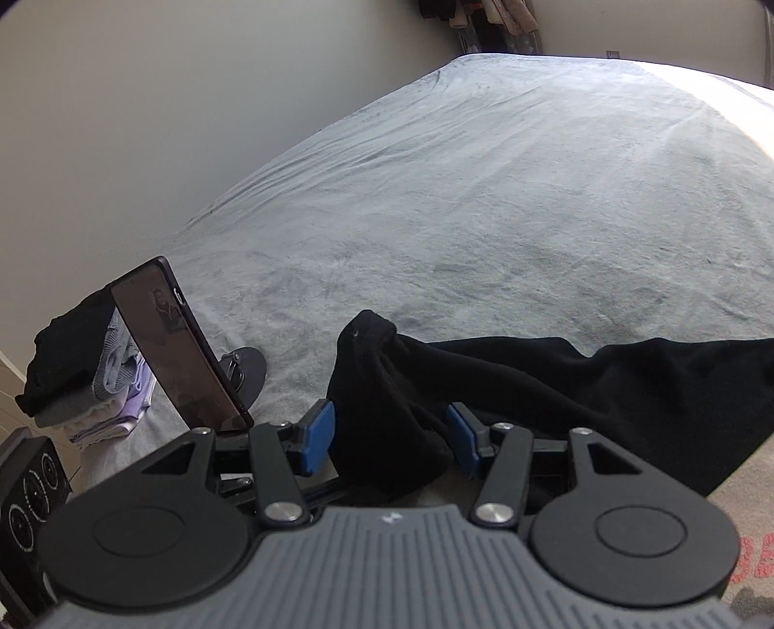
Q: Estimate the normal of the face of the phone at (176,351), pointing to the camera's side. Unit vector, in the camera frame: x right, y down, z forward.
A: [-0.08, 0.43, -0.90]
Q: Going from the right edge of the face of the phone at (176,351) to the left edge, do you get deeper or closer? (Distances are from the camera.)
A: deeper
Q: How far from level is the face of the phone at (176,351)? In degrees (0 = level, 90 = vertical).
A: 71°
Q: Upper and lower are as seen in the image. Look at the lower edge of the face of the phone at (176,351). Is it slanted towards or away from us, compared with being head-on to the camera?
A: away from us
